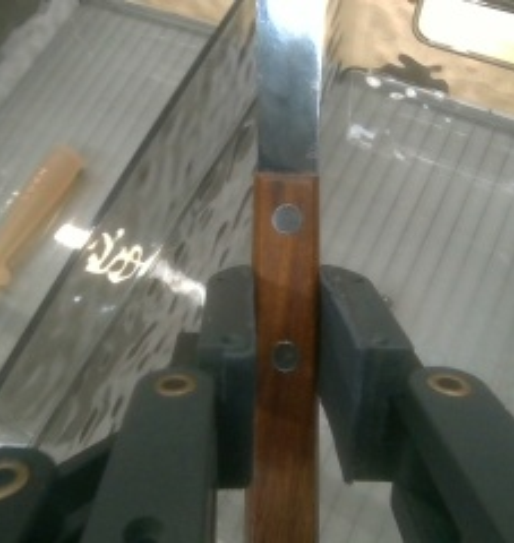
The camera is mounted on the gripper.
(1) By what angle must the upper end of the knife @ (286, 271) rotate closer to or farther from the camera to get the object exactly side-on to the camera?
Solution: 0 degrees.
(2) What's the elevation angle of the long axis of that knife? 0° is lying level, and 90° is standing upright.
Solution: 21 degrees.
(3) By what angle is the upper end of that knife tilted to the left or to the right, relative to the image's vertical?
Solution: 1 degree right.
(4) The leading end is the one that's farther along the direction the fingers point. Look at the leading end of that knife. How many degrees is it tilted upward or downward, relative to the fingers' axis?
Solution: 72 degrees up.
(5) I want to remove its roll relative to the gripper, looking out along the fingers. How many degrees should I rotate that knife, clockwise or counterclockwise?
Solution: Turn it 1 degree CCW.
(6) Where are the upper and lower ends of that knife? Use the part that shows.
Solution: (289, 0) and (282, 541)
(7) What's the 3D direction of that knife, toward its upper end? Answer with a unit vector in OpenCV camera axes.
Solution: [0.01, -1.00, 0.00]
